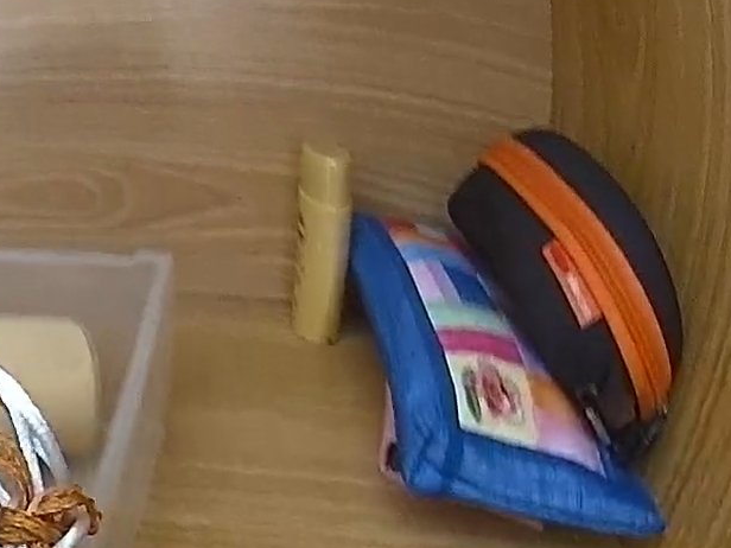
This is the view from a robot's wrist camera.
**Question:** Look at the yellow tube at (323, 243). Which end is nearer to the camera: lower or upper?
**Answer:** upper

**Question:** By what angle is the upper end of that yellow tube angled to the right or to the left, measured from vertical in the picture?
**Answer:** 4 deg right

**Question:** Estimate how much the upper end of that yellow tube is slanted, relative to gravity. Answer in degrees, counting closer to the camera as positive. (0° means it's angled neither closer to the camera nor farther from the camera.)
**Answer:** 1

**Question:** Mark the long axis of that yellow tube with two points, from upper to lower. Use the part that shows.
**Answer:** (326, 144) and (313, 343)

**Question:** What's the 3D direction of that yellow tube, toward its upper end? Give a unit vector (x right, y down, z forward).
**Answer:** [0.16, -0.90, -0.40]

